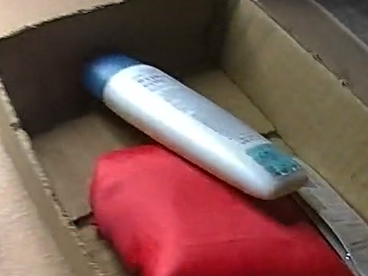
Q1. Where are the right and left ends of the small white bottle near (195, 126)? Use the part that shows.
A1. (299, 193) and (90, 61)

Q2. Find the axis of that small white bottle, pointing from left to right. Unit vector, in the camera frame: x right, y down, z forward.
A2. (0.72, 0.47, -0.51)

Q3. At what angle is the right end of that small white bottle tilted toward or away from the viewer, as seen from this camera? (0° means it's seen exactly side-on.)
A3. toward the viewer by 33 degrees

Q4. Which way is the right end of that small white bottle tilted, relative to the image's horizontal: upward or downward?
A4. downward

